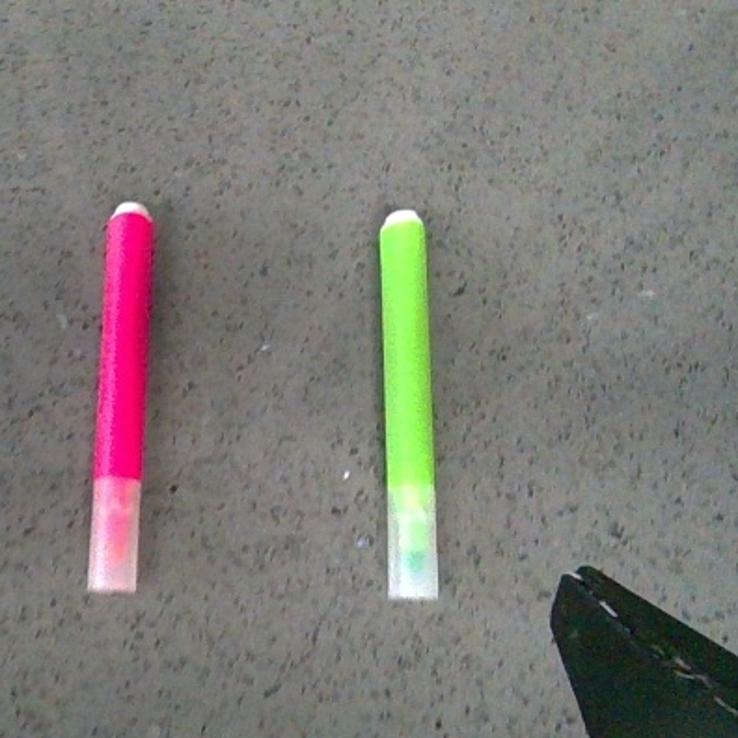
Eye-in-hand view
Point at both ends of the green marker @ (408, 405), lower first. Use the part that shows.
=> (414, 599) and (402, 211)
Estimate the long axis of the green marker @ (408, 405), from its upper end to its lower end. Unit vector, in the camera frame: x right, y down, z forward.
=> x=0.03, y=0.97, z=-0.25
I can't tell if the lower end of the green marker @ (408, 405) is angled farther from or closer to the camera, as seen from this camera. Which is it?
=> closer to the camera
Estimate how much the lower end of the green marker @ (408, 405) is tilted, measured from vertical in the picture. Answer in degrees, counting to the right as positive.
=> 2
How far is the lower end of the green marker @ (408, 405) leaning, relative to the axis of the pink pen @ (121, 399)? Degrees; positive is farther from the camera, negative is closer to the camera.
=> 2
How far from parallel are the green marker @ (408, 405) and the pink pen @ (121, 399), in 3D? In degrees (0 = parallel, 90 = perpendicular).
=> 2°
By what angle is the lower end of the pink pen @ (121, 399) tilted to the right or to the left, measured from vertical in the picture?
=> 3° to the left
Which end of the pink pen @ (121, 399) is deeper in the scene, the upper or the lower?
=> the upper end
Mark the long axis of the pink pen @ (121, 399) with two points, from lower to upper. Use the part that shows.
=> (110, 592) and (133, 203)
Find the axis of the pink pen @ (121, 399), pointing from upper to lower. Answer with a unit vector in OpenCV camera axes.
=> x=0.02, y=0.96, z=-0.29
